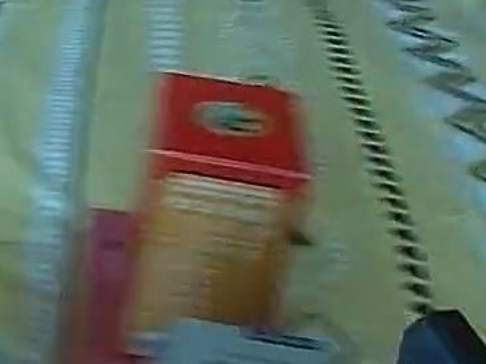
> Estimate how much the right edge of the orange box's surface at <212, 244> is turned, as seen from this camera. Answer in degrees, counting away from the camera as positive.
3
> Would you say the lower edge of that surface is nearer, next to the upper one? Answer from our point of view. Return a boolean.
False
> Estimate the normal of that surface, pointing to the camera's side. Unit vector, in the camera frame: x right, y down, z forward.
x=0.08, y=0.59, z=-0.80
